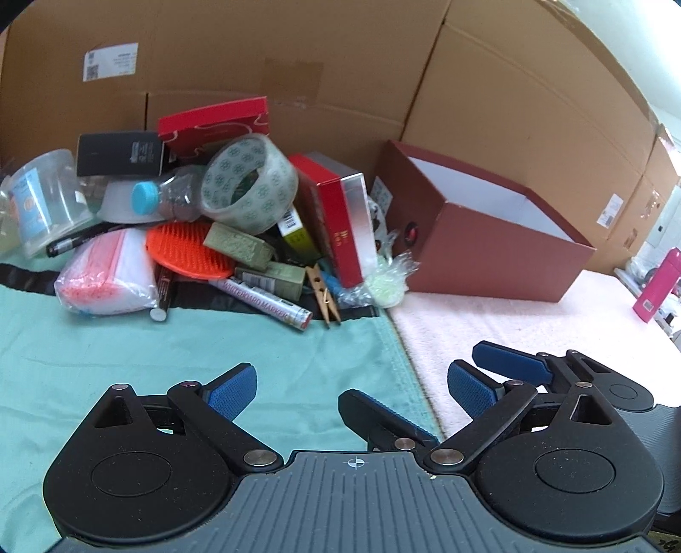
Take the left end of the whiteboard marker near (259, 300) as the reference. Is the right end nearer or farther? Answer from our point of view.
nearer
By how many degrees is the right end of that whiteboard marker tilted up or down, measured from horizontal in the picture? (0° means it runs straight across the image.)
24 degrees down
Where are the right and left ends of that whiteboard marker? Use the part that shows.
(309, 321) and (209, 277)
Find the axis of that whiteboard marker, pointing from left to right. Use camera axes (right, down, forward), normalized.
[0.92, 0.36, -0.14]
